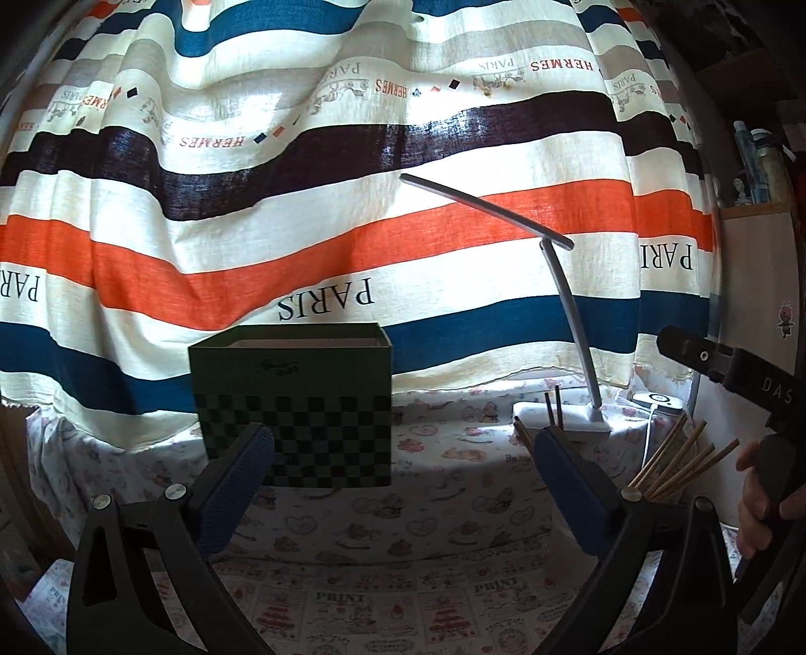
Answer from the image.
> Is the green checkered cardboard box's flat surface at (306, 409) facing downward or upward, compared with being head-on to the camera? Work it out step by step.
Normal (right, down, forward): x=0.16, y=0.16, z=-0.98
Result: downward
